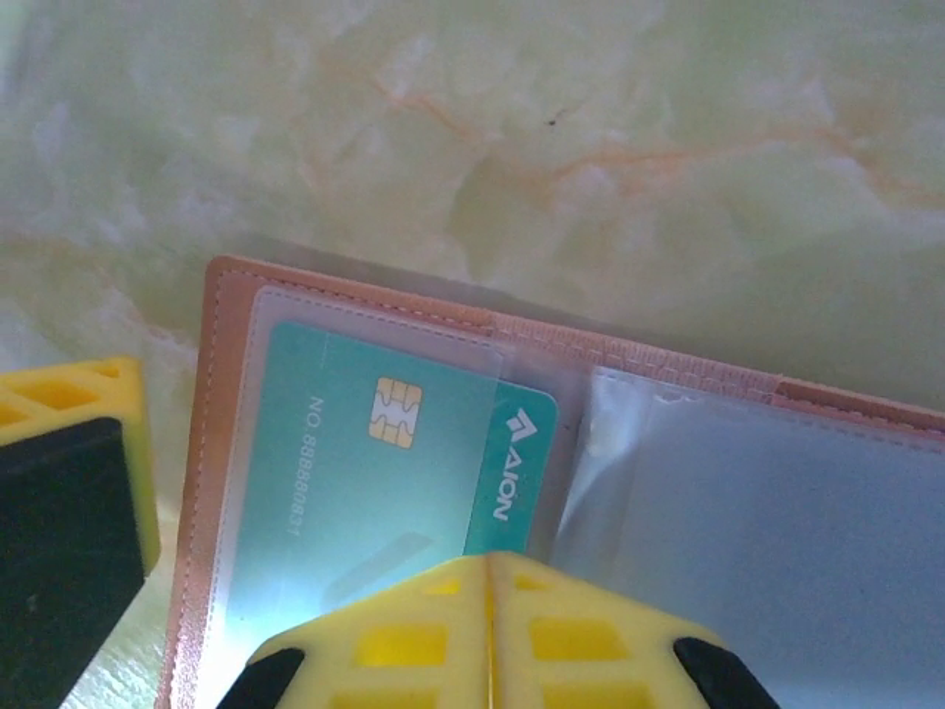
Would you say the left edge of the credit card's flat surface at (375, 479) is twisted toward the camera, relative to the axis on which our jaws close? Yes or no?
no
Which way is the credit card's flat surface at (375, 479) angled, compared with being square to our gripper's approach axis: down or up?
up
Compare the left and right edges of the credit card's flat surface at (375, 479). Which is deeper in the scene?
left
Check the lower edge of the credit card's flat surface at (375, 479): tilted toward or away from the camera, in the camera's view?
away
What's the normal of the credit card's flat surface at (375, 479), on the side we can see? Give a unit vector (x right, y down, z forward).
[-0.34, 0.07, -0.94]
